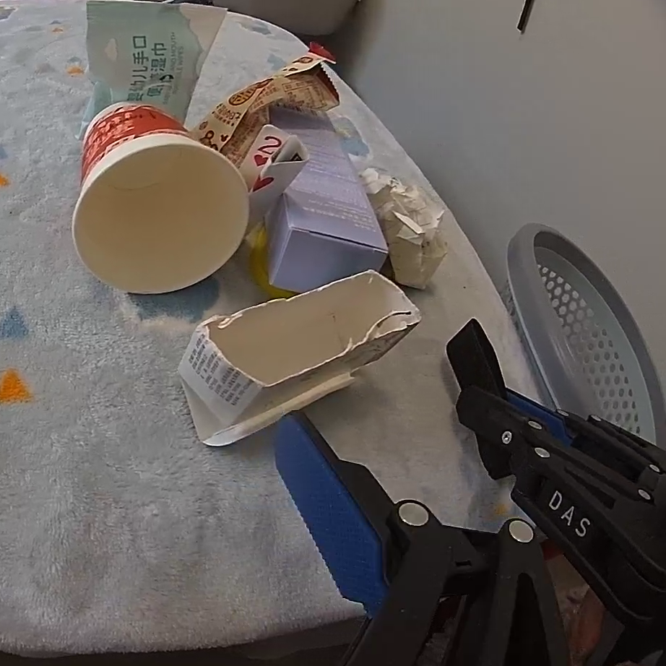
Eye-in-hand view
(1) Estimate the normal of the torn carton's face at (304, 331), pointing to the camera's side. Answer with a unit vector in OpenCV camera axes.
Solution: x=0.51, y=-0.40, z=-0.76
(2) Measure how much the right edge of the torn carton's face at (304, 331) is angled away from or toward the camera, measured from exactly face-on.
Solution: 30 degrees away from the camera
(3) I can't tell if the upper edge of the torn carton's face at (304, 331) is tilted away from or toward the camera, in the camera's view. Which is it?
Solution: Away from the camera
